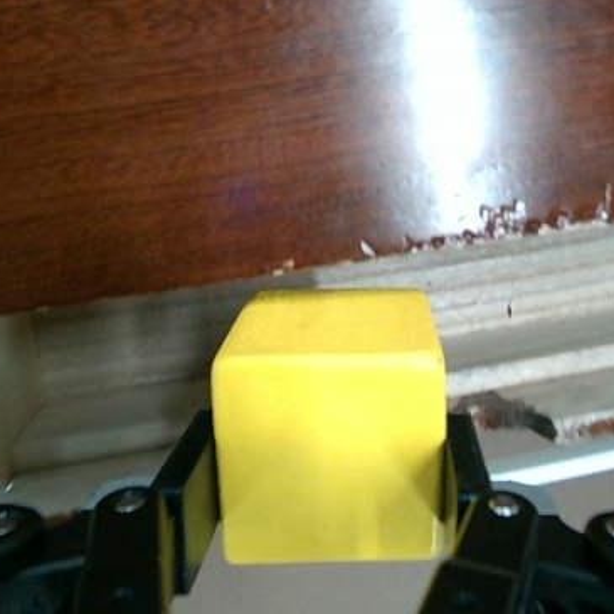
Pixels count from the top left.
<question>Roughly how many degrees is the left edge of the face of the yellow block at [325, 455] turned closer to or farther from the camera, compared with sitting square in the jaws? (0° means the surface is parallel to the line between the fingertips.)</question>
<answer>closer to the camera by 1 degree</answer>
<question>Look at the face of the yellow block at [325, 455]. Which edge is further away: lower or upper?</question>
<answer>the lower edge</answer>
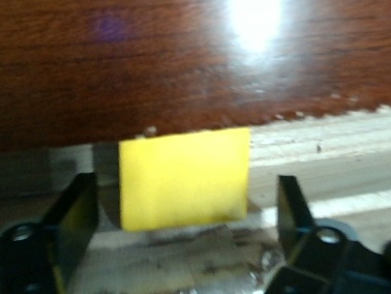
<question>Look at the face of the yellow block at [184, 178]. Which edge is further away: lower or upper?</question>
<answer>the lower edge</answer>
